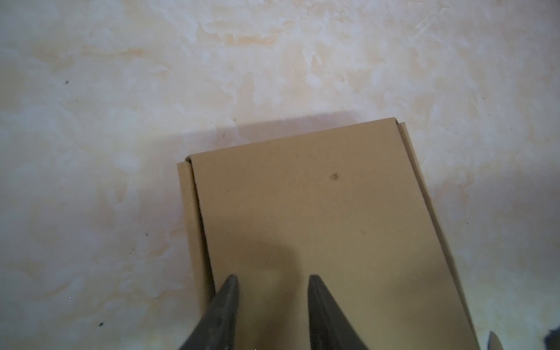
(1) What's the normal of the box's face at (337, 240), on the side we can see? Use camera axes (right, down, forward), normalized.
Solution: (0.23, -0.20, -0.95)
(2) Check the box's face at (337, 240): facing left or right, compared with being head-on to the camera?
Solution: Right
